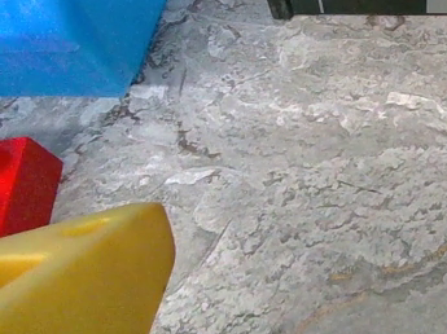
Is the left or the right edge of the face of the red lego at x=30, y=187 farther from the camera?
right

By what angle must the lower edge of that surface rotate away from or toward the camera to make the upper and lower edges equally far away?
turn it 8° away from the camera

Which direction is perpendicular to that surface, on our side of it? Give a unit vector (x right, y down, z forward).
[0.95, -0.11, -0.31]

